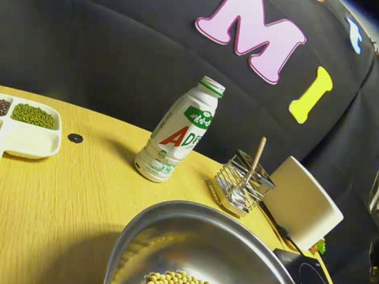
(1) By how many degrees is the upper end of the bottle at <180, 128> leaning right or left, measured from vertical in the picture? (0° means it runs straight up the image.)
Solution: Right by 34 degrees.
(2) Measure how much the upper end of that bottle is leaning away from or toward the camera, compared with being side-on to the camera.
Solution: Toward the camera by 7 degrees.
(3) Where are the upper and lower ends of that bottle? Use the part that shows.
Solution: <212, 80> and <146, 177>
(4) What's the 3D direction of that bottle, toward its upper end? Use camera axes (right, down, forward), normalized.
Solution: x=0.55, y=-0.82, z=-0.15
